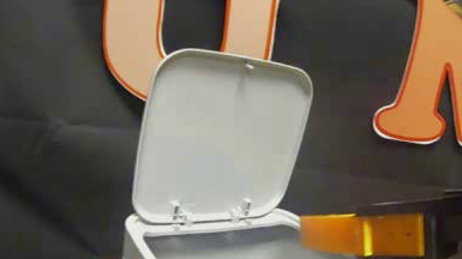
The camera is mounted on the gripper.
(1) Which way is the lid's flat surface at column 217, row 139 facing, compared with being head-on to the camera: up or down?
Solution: down
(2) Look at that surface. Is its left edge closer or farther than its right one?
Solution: closer
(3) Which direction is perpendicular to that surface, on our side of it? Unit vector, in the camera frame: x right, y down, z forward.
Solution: (0.52, 0.29, -0.80)
